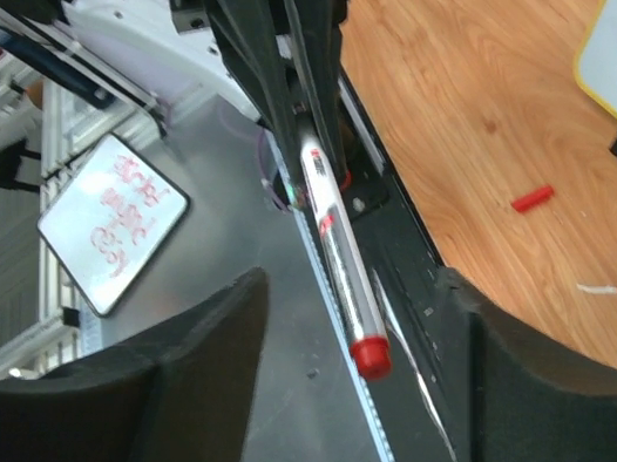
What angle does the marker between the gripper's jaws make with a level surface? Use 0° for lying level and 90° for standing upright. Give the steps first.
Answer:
Ends: upper <305, 133>; lower <381, 378>
Axis, lower to upper (right, down, forward): x=-0.17, y=-0.69, z=0.70
Up: x=-0.53, y=-0.36, z=-0.77
Result: 11 degrees
